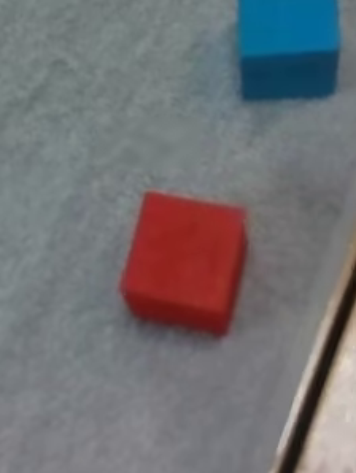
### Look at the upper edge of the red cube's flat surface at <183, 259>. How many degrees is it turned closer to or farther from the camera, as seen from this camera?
Farther by 15 deg

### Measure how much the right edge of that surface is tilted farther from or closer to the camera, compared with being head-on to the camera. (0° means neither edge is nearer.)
Closer by 5 deg

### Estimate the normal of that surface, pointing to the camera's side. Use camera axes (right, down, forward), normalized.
(-0.09, -0.28, -0.96)

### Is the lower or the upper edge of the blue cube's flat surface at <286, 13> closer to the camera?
Lower

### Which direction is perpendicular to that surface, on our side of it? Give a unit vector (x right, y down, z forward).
(-0.17, -0.25, -0.95)

